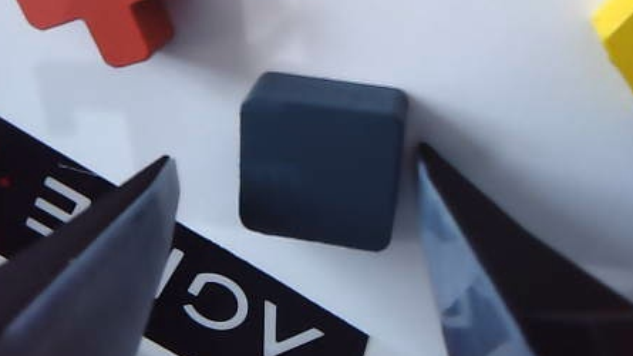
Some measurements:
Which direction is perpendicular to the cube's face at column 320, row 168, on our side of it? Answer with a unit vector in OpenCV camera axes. [-0.19, 0.48, -0.86]
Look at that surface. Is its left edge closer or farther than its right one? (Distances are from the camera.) farther
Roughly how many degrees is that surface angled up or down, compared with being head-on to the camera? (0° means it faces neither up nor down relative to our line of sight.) 29 degrees down
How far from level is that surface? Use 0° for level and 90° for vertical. 6 degrees
